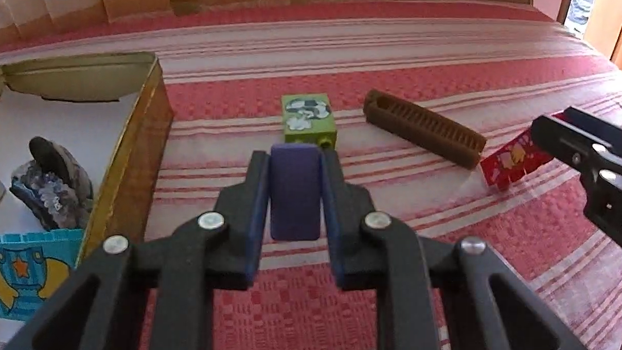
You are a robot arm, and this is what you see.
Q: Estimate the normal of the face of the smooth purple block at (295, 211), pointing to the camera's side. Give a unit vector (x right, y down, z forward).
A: (0.08, 0.24, -0.97)
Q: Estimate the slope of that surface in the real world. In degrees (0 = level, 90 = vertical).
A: 52 deg
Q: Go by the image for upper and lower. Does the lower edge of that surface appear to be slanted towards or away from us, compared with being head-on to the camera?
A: away
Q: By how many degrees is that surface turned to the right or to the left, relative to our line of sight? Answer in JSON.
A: {"direction": "right", "degrees": 2}
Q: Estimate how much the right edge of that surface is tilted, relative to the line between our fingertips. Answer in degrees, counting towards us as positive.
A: -1
